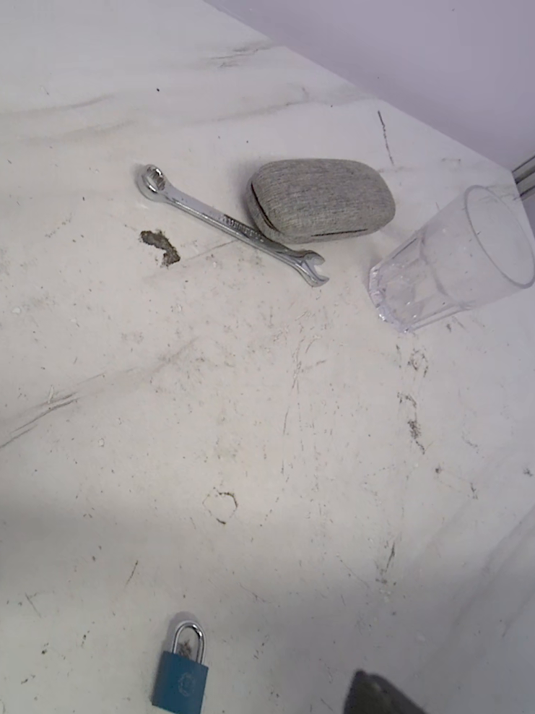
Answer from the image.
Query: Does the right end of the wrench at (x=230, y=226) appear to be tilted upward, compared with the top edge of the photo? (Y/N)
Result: N
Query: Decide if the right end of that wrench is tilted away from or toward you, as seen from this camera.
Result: away
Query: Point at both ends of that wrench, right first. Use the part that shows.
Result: (x=329, y=278) and (x=134, y=176)
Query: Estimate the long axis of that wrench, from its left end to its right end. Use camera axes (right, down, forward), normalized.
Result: [0.75, 0.31, 0.58]
